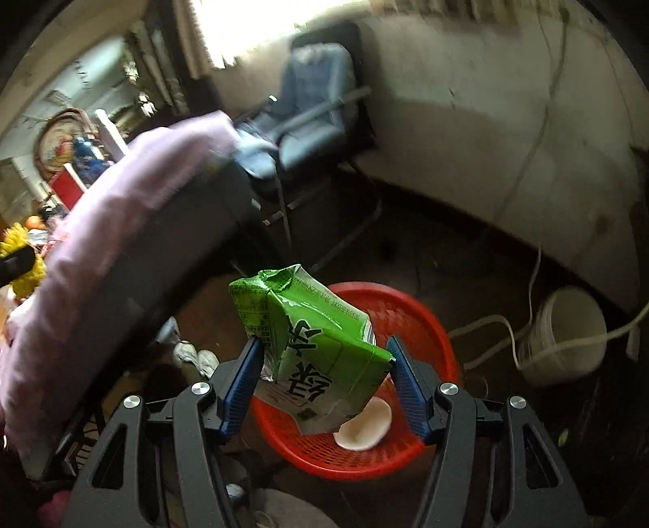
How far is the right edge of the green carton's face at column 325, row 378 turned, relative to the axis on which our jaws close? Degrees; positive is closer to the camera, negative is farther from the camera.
6
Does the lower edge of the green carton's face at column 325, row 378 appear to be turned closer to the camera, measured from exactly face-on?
No
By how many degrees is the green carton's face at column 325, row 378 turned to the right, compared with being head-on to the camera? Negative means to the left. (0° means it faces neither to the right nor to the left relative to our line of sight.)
-8
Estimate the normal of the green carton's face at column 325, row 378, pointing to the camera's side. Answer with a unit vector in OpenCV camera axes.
x=-0.11, y=0.20, z=-0.97
